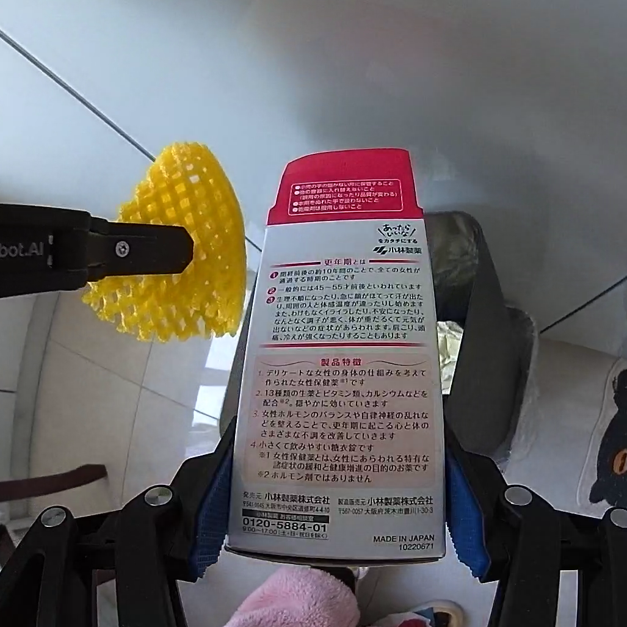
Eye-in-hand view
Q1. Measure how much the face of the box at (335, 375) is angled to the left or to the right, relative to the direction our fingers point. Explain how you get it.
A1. Normal (right, down, forward): (-0.15, -0.44, -0.88)
Fingers: (0.05, -0.21, 0.98)
Result: Left by 8°.

